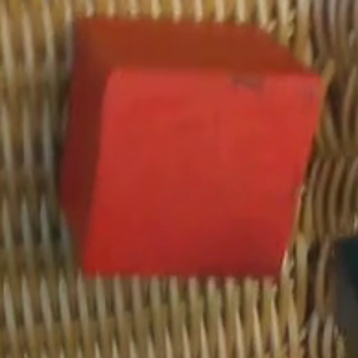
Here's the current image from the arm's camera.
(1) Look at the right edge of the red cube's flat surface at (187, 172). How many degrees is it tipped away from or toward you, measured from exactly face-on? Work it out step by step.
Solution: Normal (right, down, forward): x=0.11, y=0.41, z=-0.91
Result: 7 degrees away
